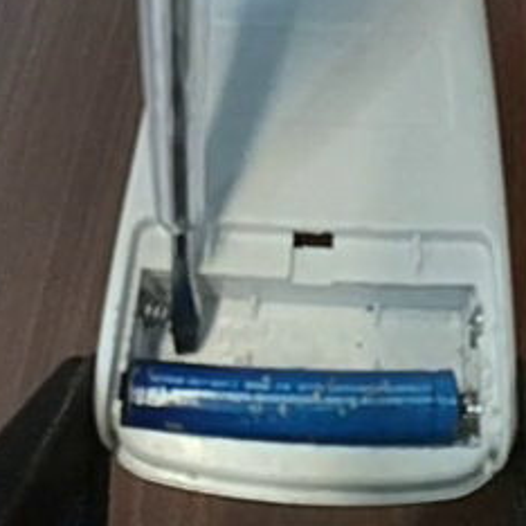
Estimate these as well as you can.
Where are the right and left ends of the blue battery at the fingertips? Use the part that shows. column 464, row 404 and column 124, row 399
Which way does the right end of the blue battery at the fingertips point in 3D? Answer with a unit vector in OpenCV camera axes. (1.00, 0.02, -0.06)
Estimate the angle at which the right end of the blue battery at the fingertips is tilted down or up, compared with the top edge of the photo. Down by 1°.
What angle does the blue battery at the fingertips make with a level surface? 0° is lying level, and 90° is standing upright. 38°.
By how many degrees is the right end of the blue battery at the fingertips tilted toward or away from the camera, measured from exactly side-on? Toward by 1°.
